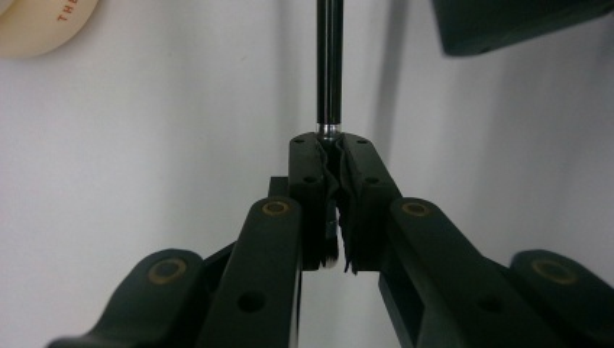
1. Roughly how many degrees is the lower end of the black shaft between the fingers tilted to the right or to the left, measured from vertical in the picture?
1° to the left
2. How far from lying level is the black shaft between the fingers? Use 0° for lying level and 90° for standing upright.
4°
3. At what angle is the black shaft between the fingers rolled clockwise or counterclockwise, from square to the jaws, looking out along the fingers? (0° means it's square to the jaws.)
0°
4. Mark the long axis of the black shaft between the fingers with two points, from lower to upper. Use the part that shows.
x=329, y=123 and x=331, y=0
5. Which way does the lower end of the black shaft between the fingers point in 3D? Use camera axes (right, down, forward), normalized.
(0.00, 0.96, 0.27)
